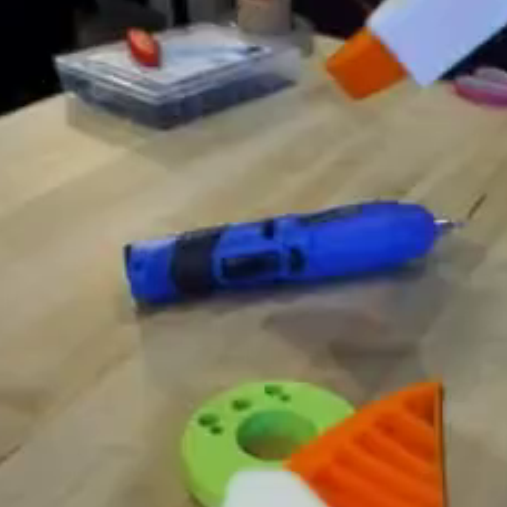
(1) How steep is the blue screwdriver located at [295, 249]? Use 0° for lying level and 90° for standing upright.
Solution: 3 deg
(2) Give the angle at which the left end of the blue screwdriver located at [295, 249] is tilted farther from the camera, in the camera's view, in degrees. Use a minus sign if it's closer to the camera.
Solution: -11
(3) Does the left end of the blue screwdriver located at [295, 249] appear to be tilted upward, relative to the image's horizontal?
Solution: No
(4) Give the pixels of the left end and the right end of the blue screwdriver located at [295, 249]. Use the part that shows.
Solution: [127, 277] and [454, 222]
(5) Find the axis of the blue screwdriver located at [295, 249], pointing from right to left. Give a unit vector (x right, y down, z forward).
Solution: x=-0.97, y=0.18, z=-0.14
